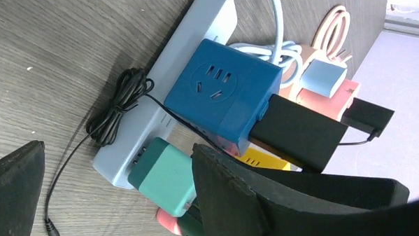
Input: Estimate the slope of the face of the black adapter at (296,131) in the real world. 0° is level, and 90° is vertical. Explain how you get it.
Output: Normal (right, down, forward): (-0.19, -0.32, -0.93)
Up: (0.79, 0.42, -0.45)
Result: 82°
